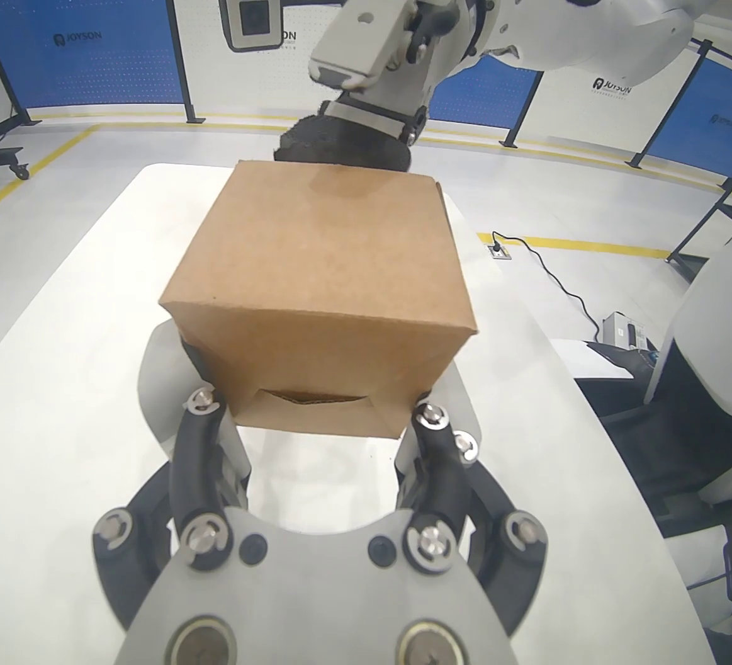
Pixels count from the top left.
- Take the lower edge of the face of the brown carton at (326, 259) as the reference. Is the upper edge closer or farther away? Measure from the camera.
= farther away
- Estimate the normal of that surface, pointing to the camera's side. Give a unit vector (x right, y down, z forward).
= [0.13, -0.63, -0.77]
